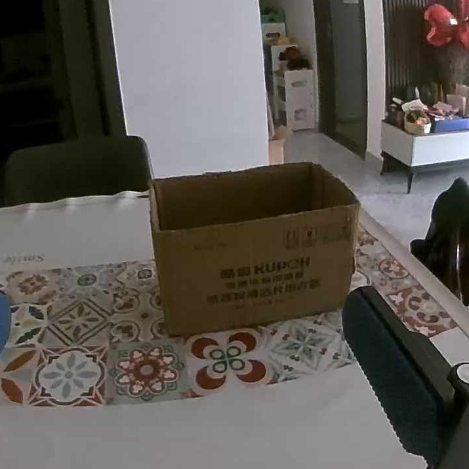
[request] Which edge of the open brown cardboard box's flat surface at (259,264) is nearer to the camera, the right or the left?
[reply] left
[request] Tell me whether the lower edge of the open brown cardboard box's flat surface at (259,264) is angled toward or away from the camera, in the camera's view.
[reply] away
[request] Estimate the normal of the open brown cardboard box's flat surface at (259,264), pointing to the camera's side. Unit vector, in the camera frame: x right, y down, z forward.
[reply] [0.18, 0.50, -0.85]
